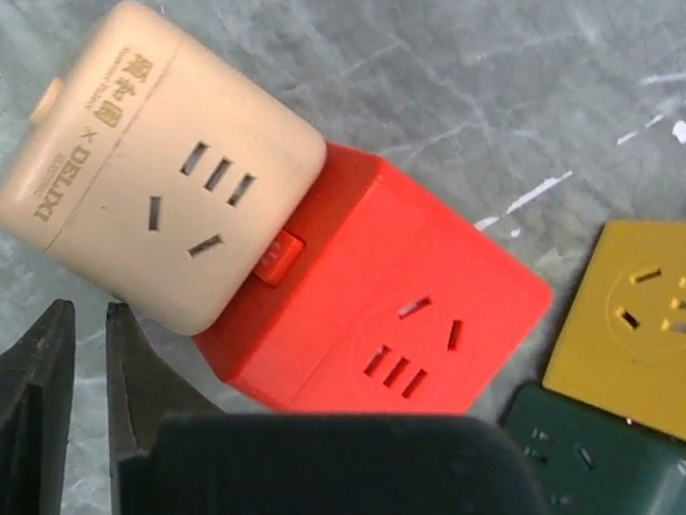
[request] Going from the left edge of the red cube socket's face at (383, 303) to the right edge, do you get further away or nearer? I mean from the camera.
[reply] further away
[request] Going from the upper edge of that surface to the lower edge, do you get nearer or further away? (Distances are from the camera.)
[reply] further away
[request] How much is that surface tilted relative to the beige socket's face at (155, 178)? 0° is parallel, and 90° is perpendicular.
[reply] 3 deg
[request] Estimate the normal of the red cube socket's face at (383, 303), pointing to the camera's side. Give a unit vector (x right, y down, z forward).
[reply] (0.45, 0.30, -0.84)
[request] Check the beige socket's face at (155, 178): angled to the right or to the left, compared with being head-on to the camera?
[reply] right
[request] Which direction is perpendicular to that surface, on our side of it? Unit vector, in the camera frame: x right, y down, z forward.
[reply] (0.42, 0.28, -0.86)
